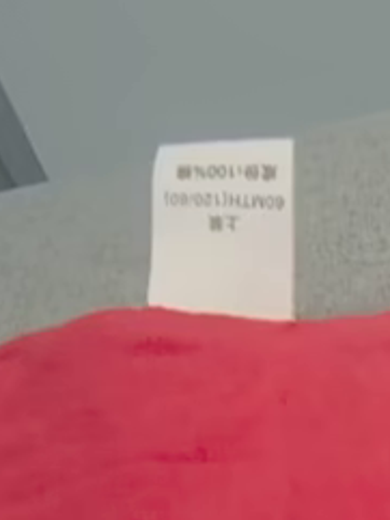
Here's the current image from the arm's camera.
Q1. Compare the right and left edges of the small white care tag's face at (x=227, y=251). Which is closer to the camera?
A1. right

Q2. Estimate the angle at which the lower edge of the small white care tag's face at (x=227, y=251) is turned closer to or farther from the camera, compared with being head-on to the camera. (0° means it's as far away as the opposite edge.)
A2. closer by 7°

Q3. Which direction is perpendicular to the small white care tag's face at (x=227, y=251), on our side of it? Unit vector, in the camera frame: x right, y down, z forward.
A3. x=-0.23, y=-0.12, z=-0.97

